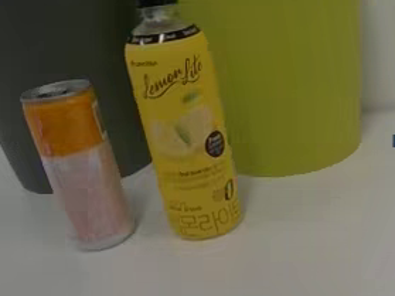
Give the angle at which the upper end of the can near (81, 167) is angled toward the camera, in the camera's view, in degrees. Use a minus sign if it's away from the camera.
19
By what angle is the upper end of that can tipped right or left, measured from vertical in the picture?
Left by 19 degrees.
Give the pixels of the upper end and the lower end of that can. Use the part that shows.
(52, 83) and (109, 247)
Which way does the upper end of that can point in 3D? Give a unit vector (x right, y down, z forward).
x=-0.21, y=-0.92, z=-0.34
